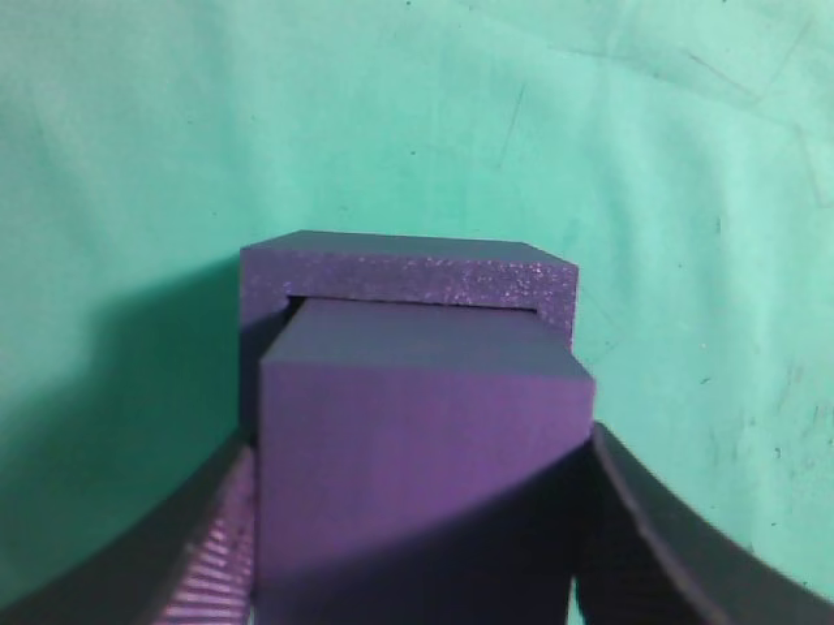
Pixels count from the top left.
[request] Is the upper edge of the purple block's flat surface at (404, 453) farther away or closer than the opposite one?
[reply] closer
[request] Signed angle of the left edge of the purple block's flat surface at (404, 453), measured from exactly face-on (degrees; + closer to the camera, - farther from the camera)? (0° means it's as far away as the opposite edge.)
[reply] 2
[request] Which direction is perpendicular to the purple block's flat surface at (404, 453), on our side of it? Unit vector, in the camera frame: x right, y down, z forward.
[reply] [0.05, 0.18, -0.98]
